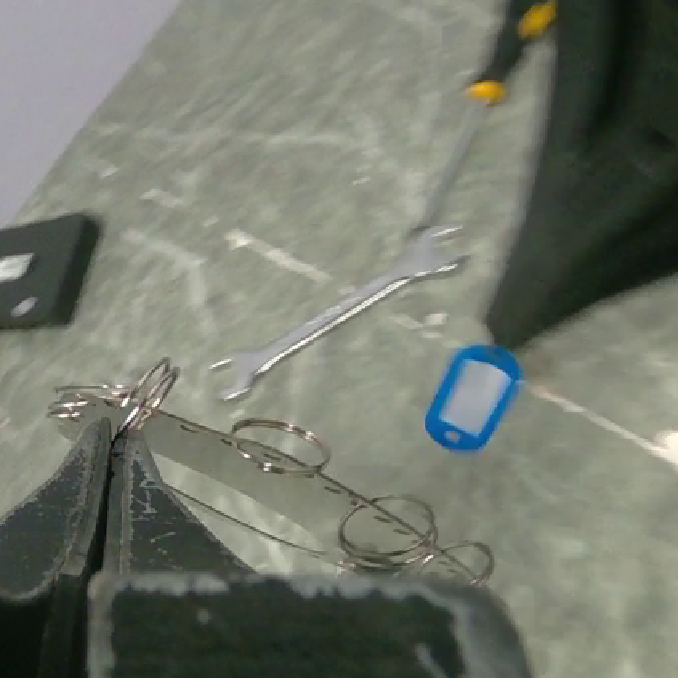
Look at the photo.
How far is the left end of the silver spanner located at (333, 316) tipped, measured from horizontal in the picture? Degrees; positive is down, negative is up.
32
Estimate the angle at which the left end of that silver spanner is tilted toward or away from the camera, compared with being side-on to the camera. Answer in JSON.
{"direction": "away", "degrees": 7}
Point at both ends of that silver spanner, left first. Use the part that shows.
(214, 389) and (463, 234)
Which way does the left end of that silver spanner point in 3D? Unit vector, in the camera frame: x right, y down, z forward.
x=-0.84, y=0.53, z=0.12
